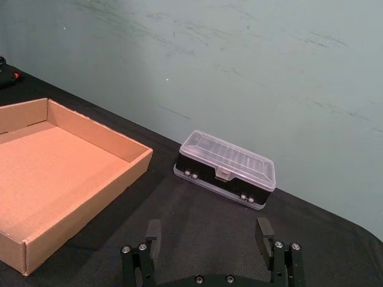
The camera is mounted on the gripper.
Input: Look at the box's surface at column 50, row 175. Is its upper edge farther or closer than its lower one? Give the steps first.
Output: Normal (right, down, forward): [0.31, -0.85, -0.43]
Result: Farther.
